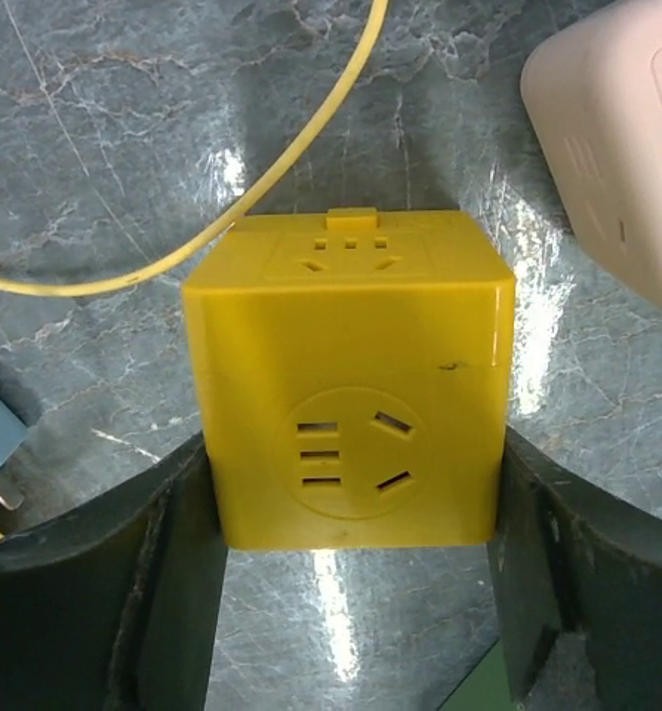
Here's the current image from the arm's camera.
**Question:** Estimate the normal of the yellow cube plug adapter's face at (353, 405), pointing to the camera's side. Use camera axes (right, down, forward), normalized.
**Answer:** [-0.05, 0.39, -0.92]

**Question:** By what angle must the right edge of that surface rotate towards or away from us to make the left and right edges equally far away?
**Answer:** turn it away from us by 1°

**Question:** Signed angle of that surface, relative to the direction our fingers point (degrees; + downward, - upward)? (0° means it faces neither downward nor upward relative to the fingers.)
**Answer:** -27

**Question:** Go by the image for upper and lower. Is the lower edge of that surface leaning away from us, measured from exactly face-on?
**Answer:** yes

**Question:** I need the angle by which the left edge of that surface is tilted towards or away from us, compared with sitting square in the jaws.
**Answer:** 0°

